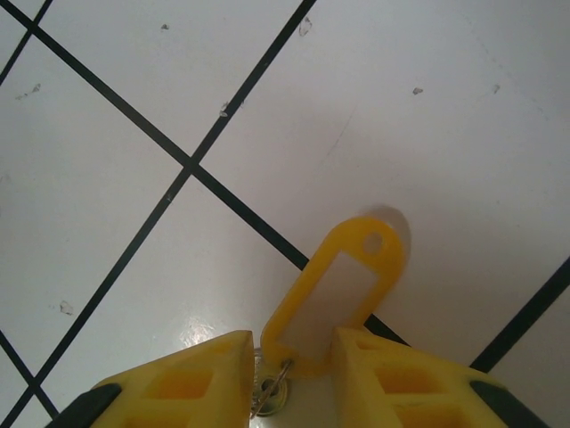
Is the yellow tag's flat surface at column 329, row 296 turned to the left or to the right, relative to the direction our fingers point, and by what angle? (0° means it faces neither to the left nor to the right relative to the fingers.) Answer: 16° left
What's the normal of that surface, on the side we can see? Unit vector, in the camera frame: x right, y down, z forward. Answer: [-0.25, -0.05, -0.97]
